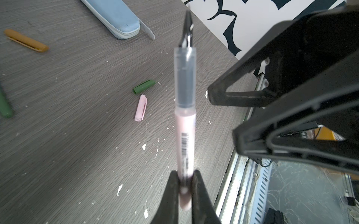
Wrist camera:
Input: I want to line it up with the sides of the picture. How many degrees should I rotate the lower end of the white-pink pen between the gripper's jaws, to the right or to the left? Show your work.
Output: Ends: lower column 185, row 209; upper column 185, row 10
Result: 0°
